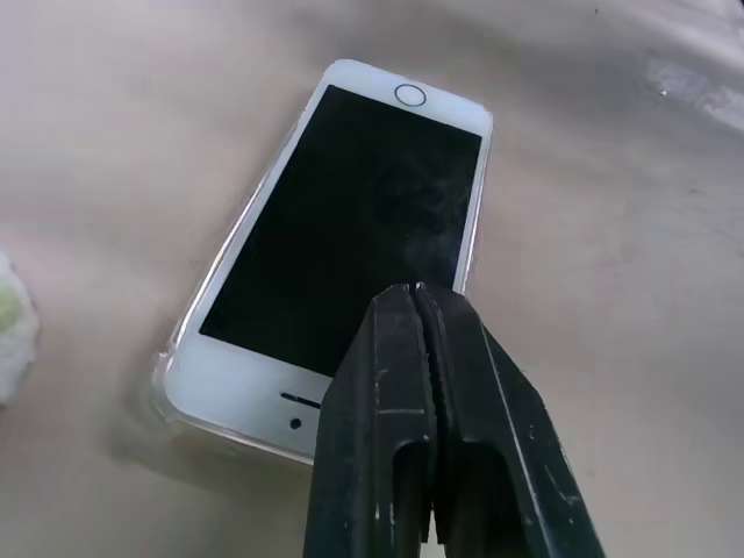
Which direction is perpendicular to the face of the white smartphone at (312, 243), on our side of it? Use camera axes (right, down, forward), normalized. x=0.18, y=-0.53, z=-0.83
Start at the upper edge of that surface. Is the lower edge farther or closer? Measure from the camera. Closer
